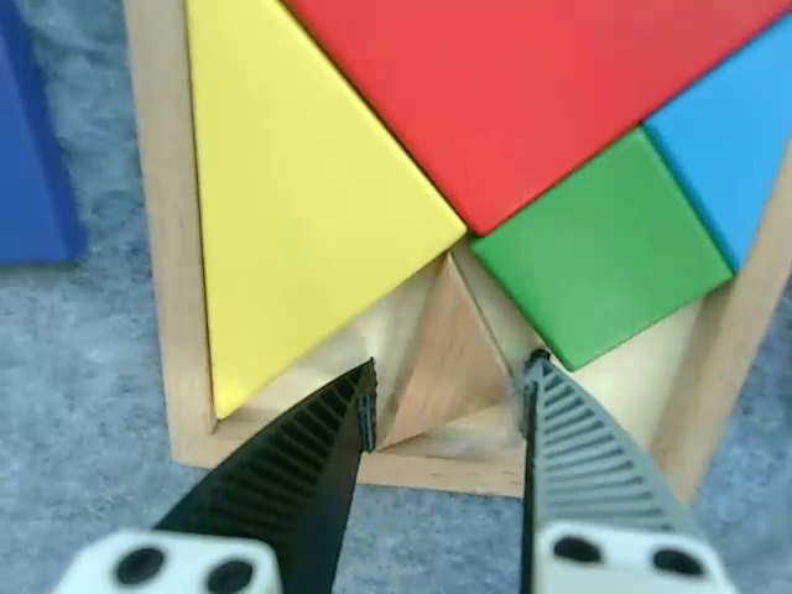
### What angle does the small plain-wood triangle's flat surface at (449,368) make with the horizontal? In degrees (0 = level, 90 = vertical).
5°.

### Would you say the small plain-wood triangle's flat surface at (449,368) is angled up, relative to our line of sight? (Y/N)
N

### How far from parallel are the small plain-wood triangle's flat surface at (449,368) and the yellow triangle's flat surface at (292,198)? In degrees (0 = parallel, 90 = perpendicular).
1°.

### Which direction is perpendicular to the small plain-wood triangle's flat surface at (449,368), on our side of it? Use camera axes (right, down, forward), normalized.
x=-0.04, y=0.37, z=-0.93

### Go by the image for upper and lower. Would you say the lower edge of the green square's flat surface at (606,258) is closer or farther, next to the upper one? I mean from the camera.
Farther.

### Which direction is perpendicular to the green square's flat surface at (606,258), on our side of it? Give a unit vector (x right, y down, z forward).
x=-0.04, y=0.38, z=-0.93

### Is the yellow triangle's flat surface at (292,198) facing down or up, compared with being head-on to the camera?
Down.

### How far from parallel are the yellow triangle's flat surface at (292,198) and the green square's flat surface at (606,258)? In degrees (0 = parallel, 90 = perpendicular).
1°.

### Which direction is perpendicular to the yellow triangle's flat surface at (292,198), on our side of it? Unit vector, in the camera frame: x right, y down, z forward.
x=-0.05, y=0.39, z=-0.92

